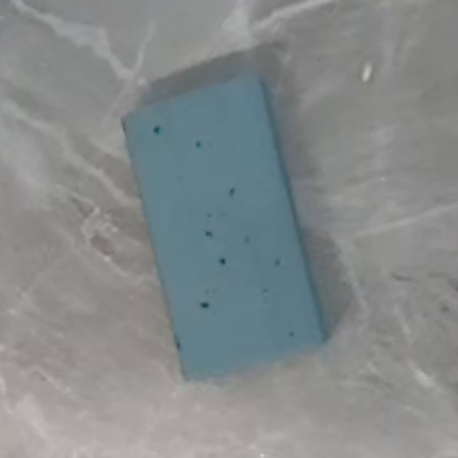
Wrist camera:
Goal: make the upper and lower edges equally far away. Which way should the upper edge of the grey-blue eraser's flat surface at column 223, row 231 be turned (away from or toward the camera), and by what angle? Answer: turn it toward the camera by 5 deg
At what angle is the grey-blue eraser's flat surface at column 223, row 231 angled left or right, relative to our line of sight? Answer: left by 6 deg
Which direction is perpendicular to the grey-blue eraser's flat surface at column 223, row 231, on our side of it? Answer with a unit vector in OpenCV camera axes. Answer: (-0.10, -0.09, -0.99)
